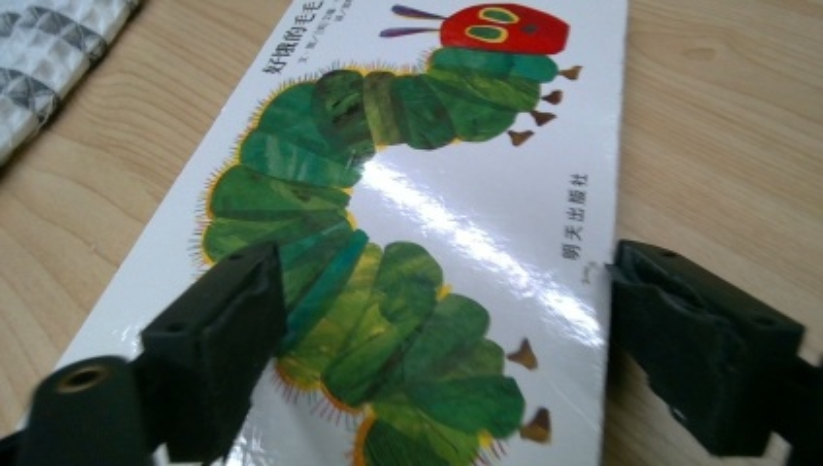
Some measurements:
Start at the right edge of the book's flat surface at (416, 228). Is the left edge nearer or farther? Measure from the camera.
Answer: Farther
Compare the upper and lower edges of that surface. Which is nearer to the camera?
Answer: The lower edge
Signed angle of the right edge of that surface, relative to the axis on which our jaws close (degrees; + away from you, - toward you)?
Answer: -9
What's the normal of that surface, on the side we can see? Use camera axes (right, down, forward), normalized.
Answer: (-0.14, -0.49, -0.86)
